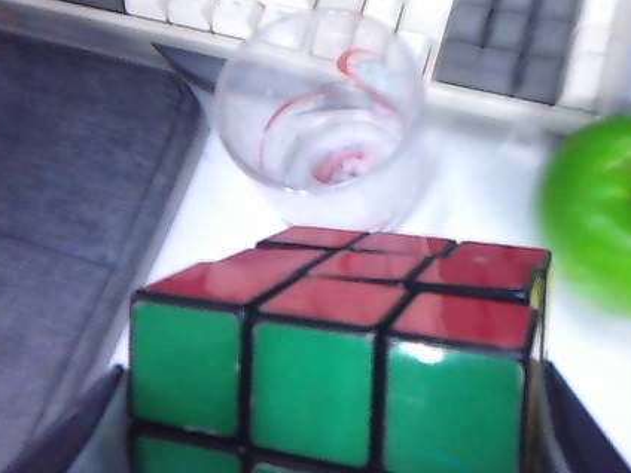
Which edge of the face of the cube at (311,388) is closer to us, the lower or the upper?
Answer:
upper
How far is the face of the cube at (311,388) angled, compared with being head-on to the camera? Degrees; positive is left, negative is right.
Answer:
26
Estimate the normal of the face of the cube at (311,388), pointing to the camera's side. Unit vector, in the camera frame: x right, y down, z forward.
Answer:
(-0.41, 0.18, -0.89)
